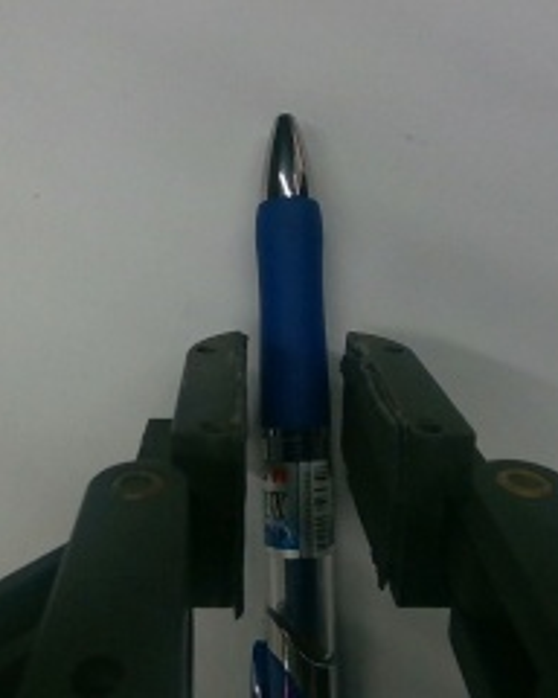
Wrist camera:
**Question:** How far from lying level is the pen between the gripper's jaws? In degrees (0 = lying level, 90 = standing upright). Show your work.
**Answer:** Ends: upper (284, 114); lower (302, 697)
Axis, lower to upper (right, down, forward): [-0.03, -1.00, 0.02]
Up: [-0.03, -0.06, -1.00]
Result: 2°

